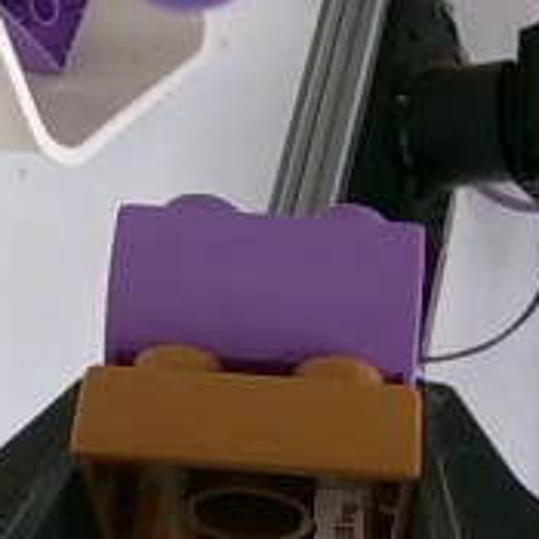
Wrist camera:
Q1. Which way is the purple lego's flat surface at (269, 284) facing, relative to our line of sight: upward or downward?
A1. Up

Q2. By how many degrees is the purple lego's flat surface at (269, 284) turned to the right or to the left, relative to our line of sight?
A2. Left by 1 degree

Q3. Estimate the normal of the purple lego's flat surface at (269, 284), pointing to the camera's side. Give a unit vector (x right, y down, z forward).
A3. [-0.02, -0.22, -0.98]

